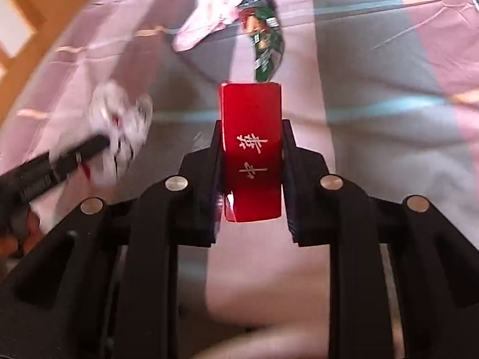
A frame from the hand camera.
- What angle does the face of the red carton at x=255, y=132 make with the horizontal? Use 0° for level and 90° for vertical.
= 36 degrees
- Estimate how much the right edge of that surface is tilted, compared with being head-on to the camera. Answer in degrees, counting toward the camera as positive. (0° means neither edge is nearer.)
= -4
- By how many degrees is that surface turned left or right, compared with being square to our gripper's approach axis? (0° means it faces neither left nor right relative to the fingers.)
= 4 degrees right
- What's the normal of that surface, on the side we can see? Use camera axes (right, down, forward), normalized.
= x=0.01, y=0.17, z=-0.99
